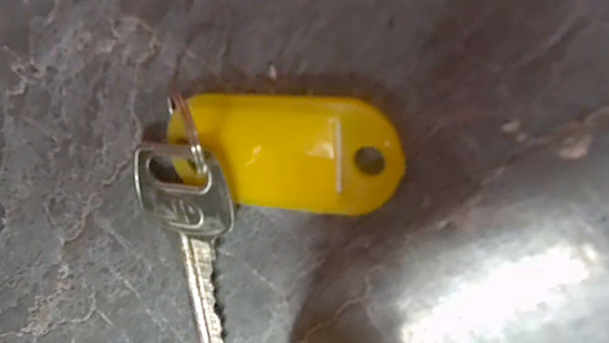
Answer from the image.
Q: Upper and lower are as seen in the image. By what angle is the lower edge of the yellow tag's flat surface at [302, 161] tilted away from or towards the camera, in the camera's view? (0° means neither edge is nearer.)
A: Away by 23°
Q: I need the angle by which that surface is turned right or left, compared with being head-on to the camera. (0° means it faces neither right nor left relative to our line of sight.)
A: Left by 18°
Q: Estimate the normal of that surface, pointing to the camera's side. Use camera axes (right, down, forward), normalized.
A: [-0.28, 0.39, -0.88]
